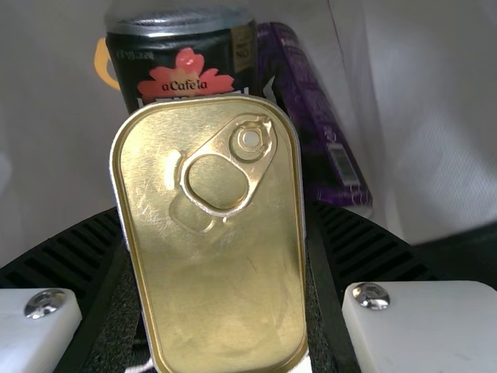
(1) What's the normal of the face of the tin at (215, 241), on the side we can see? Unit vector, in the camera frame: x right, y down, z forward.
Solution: (0.10, 0.14, -0.98)
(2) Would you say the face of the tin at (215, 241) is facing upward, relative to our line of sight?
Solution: no
